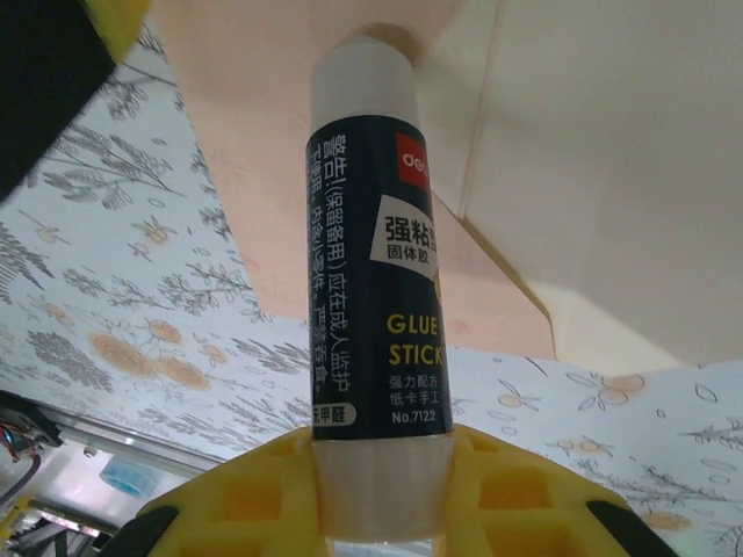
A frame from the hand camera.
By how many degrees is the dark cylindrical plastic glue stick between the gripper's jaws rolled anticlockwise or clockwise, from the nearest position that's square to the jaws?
4 degrees anticlockwise
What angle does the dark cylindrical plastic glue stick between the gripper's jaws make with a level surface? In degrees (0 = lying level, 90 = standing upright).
50 degrees
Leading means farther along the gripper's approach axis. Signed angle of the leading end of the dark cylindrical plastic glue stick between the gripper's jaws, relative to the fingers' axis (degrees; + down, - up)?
-53
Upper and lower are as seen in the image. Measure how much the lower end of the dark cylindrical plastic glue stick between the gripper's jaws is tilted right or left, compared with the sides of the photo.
4 degrees right
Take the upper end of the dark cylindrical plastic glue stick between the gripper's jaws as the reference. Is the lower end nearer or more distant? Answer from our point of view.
nearer
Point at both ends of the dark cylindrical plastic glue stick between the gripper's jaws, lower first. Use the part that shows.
x=395, y=540 and x=357, y=37
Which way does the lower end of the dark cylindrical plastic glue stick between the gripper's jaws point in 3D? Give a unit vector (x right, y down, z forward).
(0.07, 0.98, -0.20)
